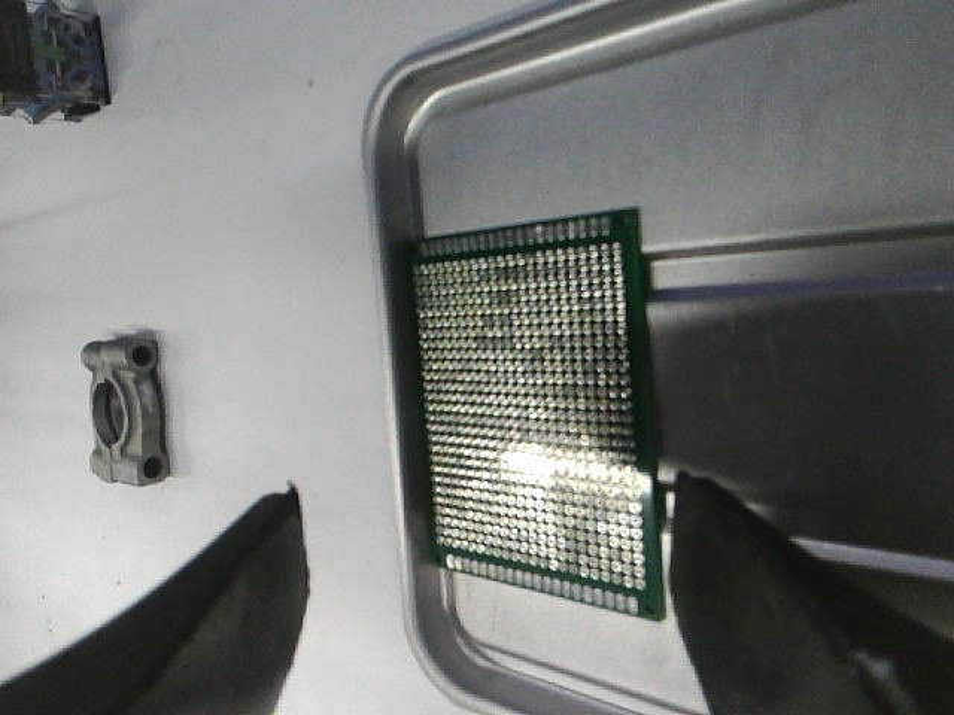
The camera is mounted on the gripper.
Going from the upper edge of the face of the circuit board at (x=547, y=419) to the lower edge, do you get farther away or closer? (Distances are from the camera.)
Farther away.

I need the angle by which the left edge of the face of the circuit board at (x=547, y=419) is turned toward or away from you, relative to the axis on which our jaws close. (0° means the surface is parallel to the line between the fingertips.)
Away by 39 deg.

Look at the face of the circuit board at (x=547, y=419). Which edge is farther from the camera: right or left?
Left.

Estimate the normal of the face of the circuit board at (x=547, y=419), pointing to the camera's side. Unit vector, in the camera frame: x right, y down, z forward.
x=-0.63, y=0.13, z=-0.76

